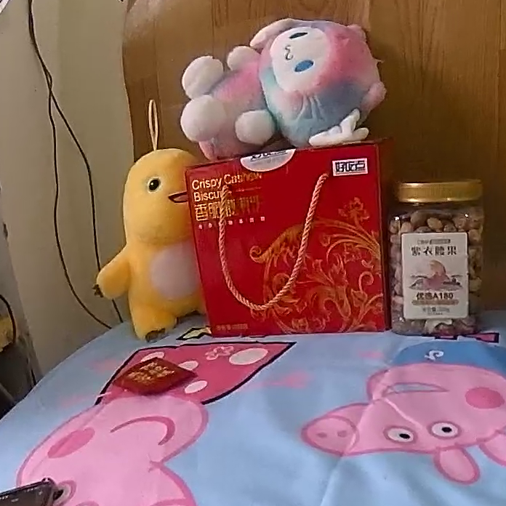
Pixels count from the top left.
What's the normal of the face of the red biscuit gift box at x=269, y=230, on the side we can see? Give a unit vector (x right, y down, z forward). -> x=-0.38, y=0.26, z=-0.89
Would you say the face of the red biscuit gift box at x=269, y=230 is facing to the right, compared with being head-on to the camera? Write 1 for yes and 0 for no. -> 0
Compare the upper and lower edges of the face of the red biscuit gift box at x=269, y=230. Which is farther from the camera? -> lower
